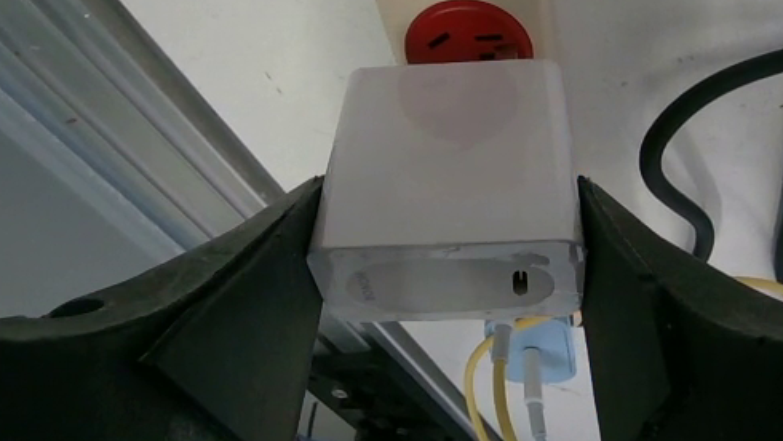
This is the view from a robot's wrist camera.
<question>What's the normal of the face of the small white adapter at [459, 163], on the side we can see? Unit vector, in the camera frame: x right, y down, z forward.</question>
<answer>[-0.17, -0.60, -0.78]</answer>
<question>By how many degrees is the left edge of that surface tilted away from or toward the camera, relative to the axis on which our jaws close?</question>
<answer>4° away from the camera</answer>
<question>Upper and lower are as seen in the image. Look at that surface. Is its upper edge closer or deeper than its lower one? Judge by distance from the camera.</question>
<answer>deeper</answer>
